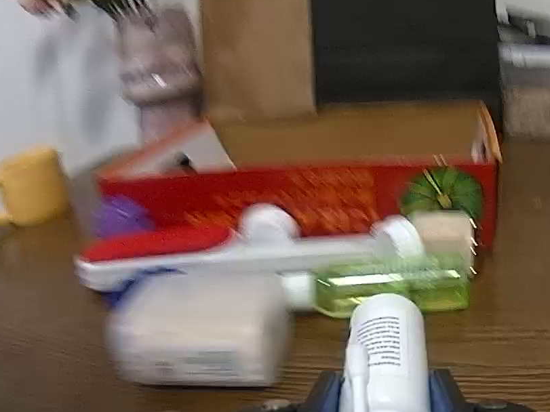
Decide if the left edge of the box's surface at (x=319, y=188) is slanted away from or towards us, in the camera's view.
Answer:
away from us
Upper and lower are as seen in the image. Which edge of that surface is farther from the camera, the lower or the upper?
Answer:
the lower edge
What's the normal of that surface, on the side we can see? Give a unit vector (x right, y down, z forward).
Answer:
x=-0.31, y=0.37, z=-0.88
